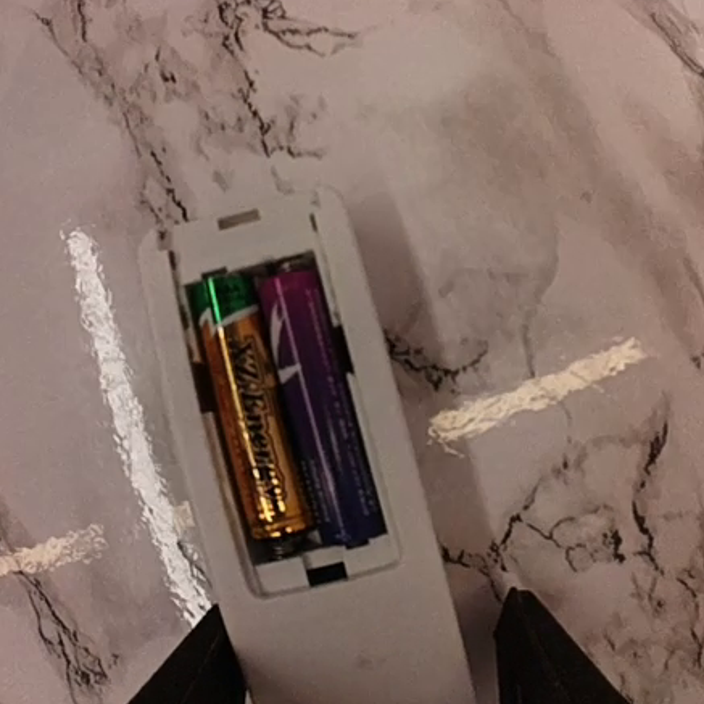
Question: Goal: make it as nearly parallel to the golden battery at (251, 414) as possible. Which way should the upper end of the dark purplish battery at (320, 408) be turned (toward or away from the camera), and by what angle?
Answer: turn it away from the camera by 1 deg

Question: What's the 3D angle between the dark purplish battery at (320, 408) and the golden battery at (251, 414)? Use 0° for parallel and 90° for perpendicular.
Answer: 1 deg

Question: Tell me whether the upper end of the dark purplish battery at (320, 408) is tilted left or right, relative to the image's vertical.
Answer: left

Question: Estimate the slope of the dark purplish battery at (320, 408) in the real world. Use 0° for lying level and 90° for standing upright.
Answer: 0 deg

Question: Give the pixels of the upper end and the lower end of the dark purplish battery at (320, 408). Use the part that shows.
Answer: (287, 269) and (356, 546)

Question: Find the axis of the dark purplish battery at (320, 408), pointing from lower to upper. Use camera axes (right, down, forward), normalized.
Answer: [-0.24, -0.96, 0.12]

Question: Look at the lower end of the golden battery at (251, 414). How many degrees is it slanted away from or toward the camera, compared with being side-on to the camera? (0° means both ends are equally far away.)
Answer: toward by 5 deg

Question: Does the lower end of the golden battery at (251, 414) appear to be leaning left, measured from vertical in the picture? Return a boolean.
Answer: false

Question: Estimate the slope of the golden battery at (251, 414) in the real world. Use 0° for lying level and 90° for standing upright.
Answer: 1 deg

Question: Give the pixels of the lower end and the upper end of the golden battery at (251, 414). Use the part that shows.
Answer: (286, 553) and (221, 274)

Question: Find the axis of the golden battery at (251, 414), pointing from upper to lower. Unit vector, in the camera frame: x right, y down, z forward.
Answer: [0.24, 0.96, -0.14]

